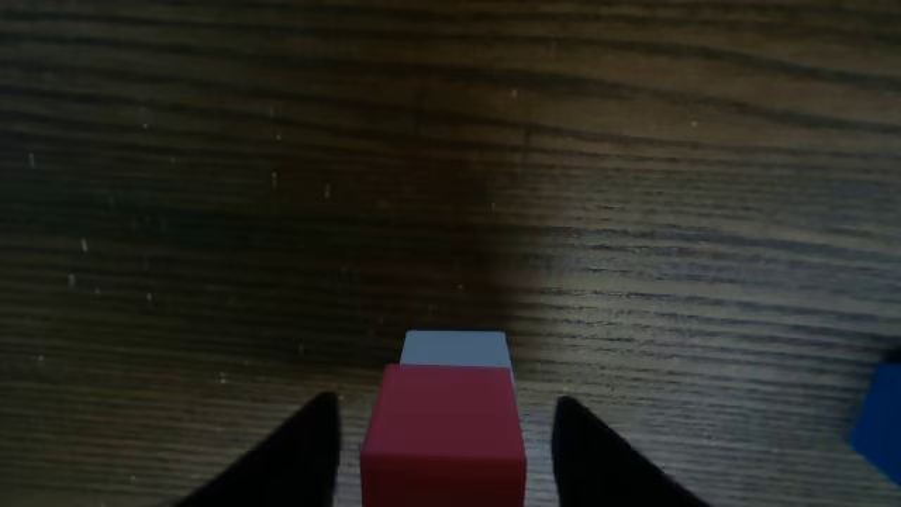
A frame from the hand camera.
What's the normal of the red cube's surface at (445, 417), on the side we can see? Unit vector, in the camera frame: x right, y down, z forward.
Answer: (0.03, -0.94, -0.35)
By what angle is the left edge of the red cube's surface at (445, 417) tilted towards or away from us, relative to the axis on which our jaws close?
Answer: 2° towards us.
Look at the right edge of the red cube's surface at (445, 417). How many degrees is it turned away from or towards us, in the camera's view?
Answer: 3° away from us.
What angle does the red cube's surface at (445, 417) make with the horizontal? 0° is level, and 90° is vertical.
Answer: 85°.
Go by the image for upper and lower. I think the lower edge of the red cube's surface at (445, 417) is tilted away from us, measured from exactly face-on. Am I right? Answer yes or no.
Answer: No.
